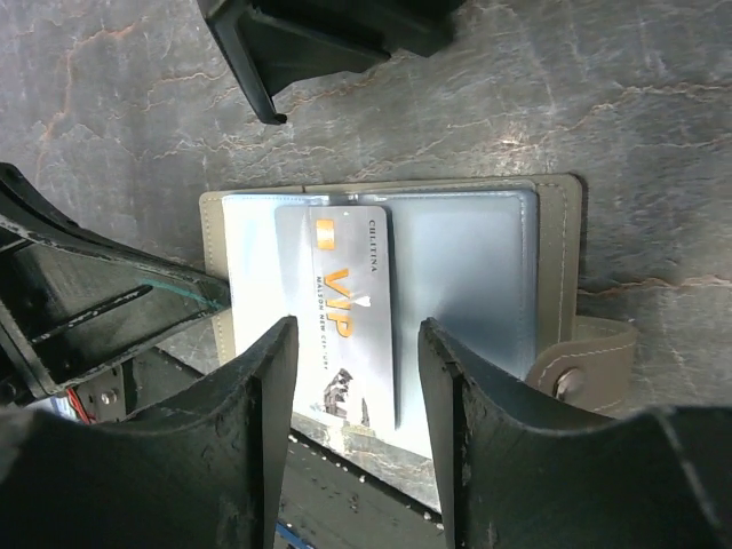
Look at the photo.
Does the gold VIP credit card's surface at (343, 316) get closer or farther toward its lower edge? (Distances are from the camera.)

Farther.

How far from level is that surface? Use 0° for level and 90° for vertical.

2°.

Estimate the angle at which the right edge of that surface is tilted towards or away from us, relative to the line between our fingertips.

34° towards.

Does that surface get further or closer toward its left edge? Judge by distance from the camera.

Further.

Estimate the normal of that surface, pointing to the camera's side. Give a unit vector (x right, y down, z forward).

[-0.55, 0.21, -0.81]

